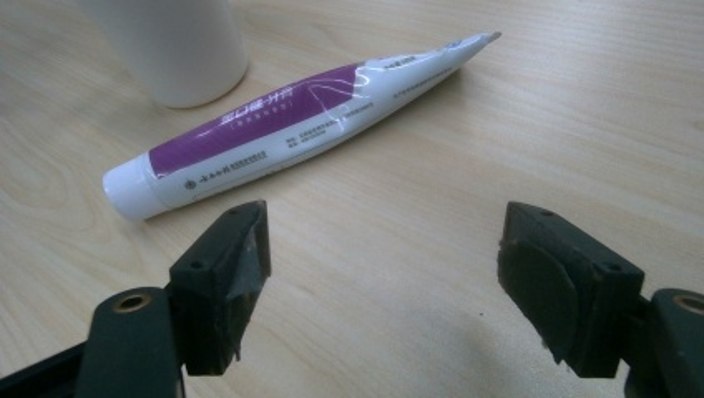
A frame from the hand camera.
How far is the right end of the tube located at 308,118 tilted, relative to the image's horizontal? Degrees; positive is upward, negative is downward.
23
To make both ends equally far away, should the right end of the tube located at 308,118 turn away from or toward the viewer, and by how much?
turn it toward the viewer by 6 degrees
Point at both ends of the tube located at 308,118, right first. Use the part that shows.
499,36 and 112,203
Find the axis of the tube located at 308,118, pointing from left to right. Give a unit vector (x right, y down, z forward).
(0.90, -0.42, 0.10)
